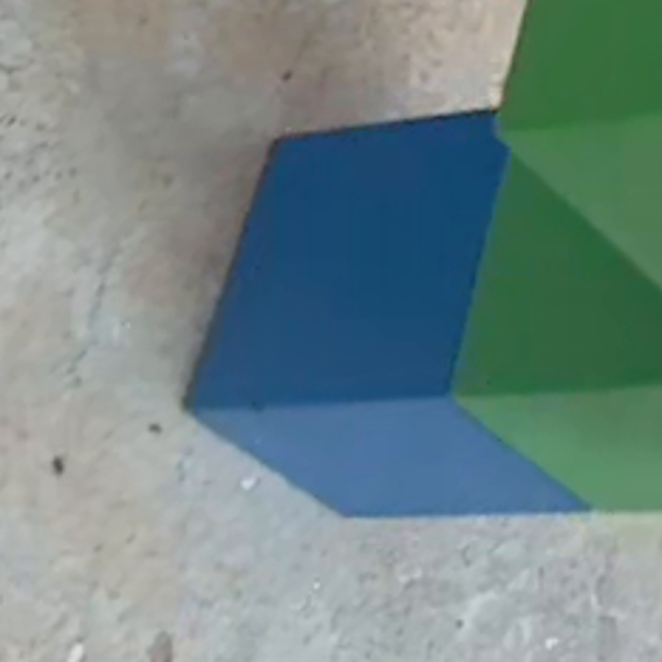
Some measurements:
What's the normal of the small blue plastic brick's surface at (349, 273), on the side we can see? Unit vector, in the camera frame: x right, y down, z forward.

(-0.56, -0.40, -0.73)

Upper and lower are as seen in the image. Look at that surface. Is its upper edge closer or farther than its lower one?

Farther

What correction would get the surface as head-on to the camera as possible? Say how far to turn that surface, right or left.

Turn it right by 37°

